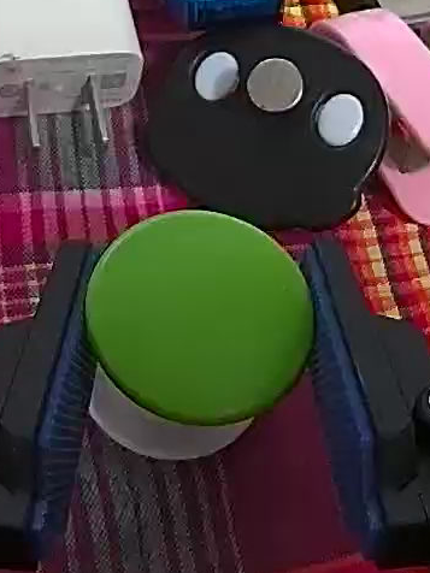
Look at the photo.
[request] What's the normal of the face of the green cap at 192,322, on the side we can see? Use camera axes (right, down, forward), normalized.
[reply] x=0.15, y=-0.28, z=-0.95
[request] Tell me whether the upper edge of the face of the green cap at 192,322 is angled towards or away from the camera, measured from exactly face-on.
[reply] Away from the camera.
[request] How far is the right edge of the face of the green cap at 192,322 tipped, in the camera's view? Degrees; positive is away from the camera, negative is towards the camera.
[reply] 7
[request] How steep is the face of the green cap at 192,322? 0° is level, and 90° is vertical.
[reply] 7 degrees.
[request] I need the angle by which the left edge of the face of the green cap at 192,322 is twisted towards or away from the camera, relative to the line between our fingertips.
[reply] 6 degrees towards the camera.
